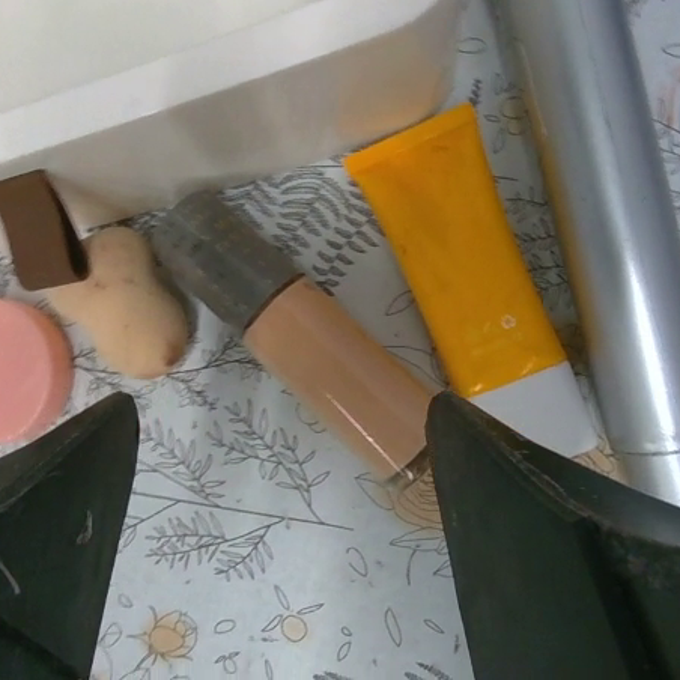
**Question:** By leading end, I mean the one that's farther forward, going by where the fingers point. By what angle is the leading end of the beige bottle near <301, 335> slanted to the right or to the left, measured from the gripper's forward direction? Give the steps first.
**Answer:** Ends: left <172, 207>; right <431, 464>
Axis, right to left (right, down, forward): x=-0.71, y=-0.70, z=0.08
Fingers: x=-0.05, y=-0.78, z=0.62
Result: left by 48°

